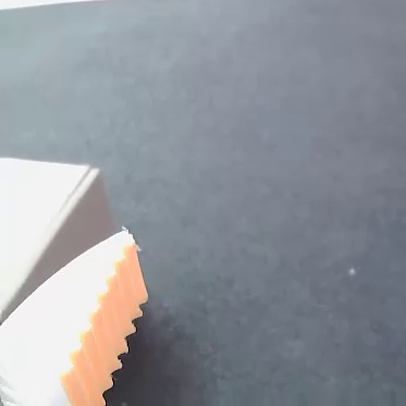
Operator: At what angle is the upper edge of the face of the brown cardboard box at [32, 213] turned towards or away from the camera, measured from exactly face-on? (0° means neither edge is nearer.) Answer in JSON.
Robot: {"direction": "away", "degrees": 56}
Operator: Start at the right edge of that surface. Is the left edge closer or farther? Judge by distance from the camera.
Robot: farther
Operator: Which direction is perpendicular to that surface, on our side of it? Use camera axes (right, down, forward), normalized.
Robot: x=-0.08, y=-0.81, z=-0.58
